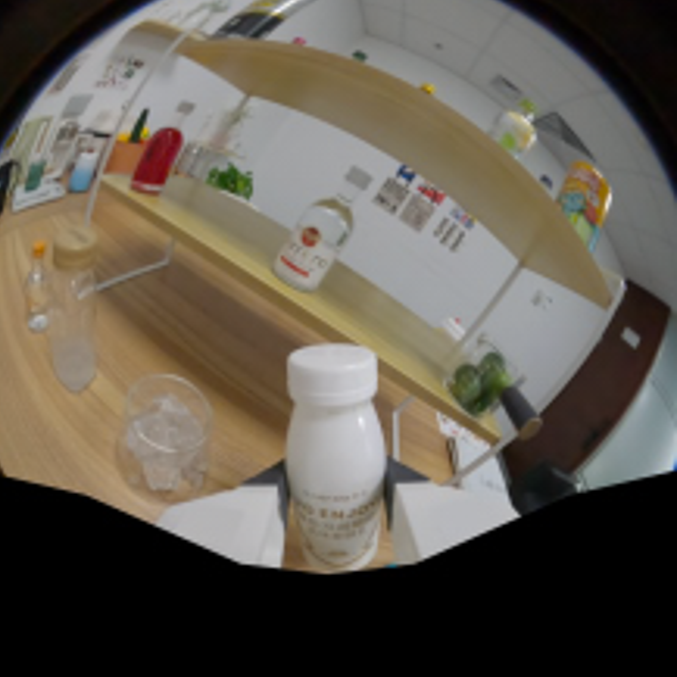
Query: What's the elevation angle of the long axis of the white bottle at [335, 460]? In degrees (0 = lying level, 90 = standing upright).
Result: 49°
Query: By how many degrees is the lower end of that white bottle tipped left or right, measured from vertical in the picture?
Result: 2° right
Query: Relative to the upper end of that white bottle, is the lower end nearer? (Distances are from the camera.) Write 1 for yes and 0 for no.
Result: 0
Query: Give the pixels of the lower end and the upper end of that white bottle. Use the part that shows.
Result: [339, 570] and [330, 344]
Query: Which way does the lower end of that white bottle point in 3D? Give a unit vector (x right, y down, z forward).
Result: [0.04, 0.99, 0.14]
